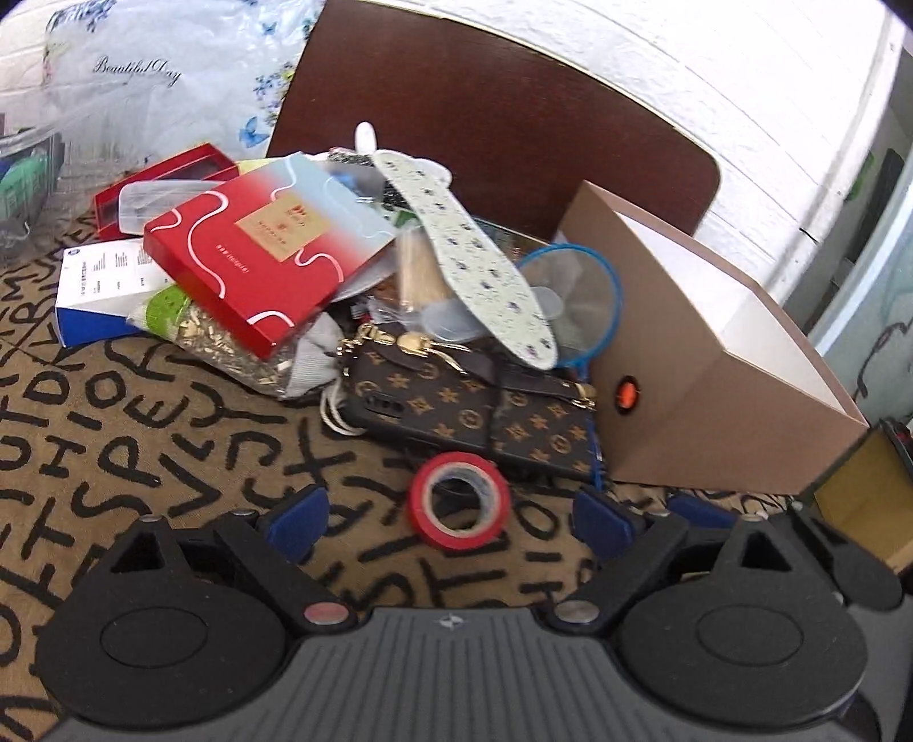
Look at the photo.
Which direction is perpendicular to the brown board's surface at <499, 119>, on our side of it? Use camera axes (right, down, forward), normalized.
x=-0.03, y=0.59, z=-0.81
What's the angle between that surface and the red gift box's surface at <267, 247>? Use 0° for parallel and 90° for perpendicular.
75°.
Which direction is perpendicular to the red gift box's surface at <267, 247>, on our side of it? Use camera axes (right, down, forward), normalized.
x=0.57, y=-0.47, z=-0.68
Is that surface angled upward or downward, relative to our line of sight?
Upward.
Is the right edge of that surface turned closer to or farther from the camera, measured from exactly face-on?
Farther from the camera.
